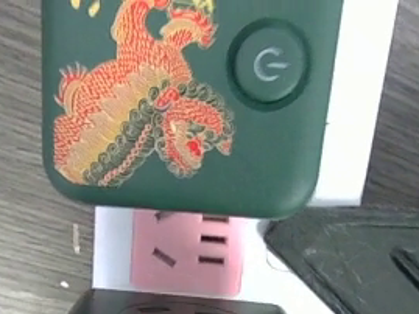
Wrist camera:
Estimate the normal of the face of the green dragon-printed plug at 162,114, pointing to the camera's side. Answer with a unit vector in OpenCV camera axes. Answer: (0.08, 0.07, -0.99)
